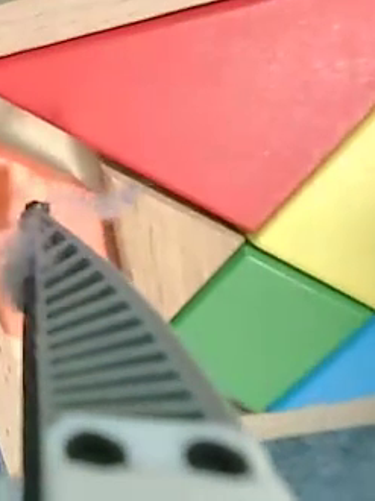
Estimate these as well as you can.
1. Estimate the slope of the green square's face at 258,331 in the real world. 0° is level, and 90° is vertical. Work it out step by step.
Normal (right, down, forward): (0.30, 0.57, -0.77)
Up: (0.29, 0.57, -0.77)
Result: 1 degree.
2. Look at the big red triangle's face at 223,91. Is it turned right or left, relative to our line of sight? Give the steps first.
Normal (right, down, forward): (0.29, 0.56, -0.78)
Result: Right.
